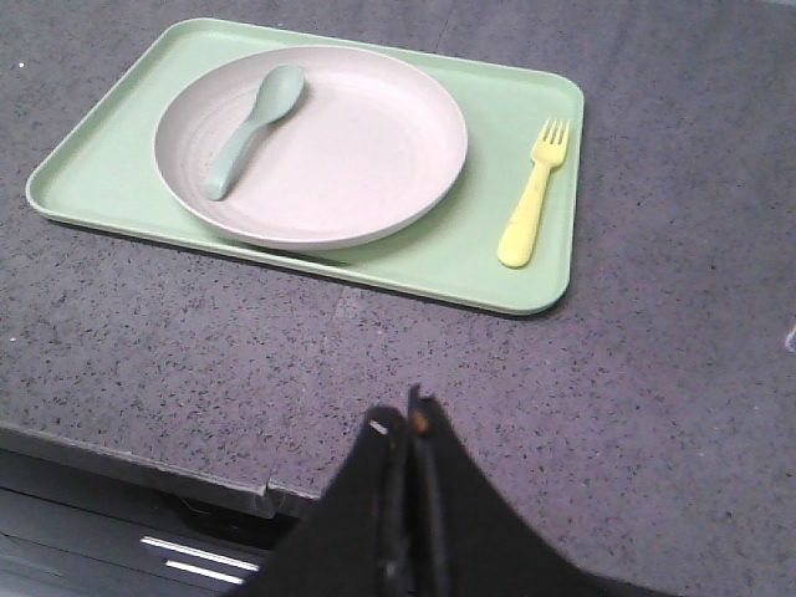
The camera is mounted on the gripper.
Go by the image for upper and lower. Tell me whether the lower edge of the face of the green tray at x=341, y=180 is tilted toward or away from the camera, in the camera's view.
toward
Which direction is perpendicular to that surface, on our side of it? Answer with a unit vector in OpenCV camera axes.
x=0.04, y=-0.60, z=-0.80
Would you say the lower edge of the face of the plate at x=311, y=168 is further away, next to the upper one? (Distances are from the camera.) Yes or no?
no
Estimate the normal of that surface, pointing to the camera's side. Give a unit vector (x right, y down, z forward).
x=0.05, y=-0.59, z=-0.80
